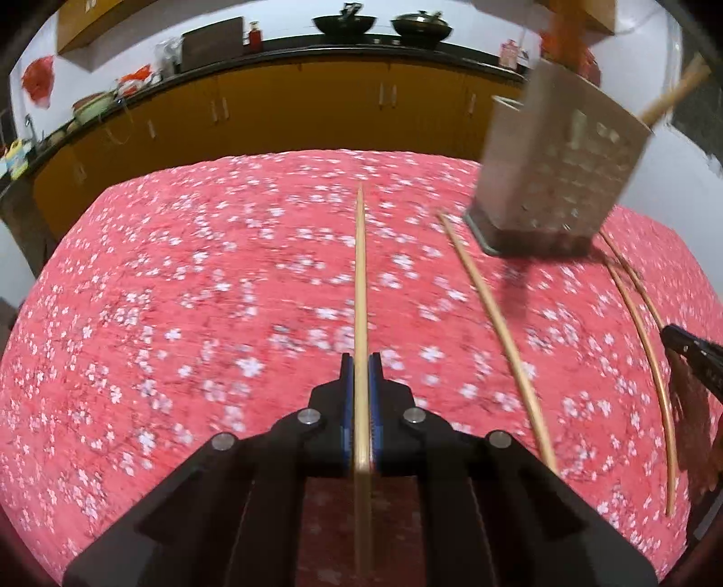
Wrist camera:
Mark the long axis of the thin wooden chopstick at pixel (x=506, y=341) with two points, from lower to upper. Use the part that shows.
(x=552, y=476) and (x=438, y=212)
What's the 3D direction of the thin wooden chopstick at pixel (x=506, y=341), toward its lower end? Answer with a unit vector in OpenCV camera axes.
[0.15, 0.77, -0.63]
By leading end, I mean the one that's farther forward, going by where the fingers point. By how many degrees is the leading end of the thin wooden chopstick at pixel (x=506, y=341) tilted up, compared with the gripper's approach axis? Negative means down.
35
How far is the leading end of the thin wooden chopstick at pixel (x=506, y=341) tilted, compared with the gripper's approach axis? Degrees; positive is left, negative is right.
10
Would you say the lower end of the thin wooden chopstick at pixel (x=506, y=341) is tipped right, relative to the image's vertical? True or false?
true
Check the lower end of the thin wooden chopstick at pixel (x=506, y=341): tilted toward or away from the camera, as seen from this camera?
toward the camera
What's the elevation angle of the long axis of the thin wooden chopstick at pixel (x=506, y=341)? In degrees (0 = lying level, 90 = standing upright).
1°
